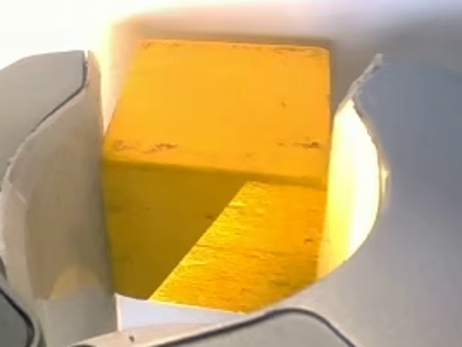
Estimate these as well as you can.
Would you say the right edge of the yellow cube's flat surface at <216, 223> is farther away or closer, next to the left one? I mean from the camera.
Closer.
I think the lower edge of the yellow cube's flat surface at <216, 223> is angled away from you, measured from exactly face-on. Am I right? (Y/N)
Y
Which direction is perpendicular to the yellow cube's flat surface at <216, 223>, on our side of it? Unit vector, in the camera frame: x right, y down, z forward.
x=-0.10, y=0.55, z=-0.83
